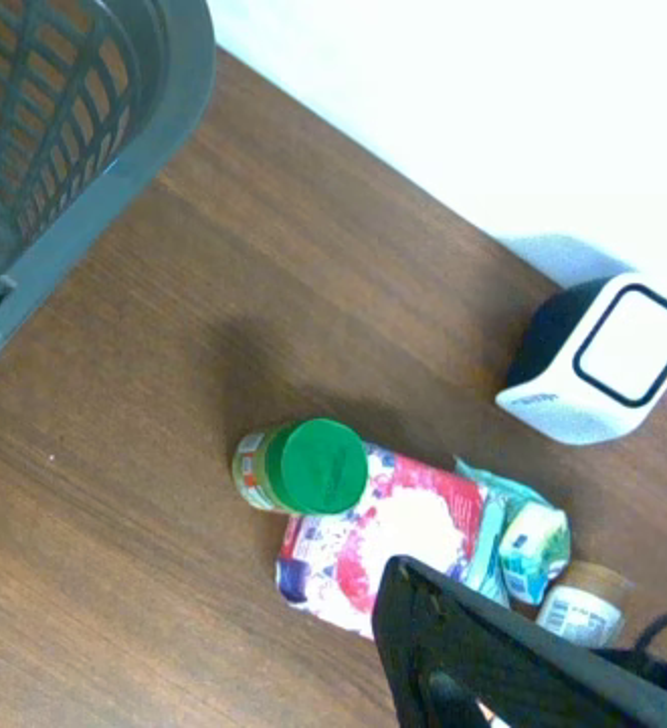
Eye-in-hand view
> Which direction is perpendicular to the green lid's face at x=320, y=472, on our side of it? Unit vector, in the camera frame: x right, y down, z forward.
(0.51, -0.16, -0.84)
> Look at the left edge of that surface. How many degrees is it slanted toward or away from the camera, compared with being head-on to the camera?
toward the camera by 30°
